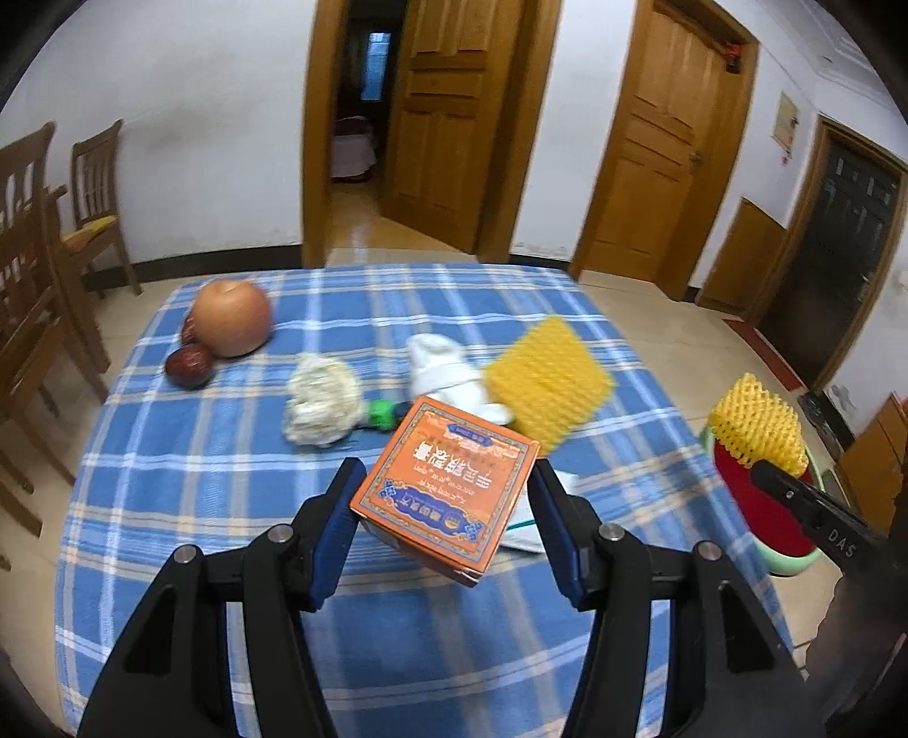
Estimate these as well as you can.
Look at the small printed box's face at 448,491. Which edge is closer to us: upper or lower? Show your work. Normal (right, down, forward): [0.06, -0.64, -0.77]
Result: Lower
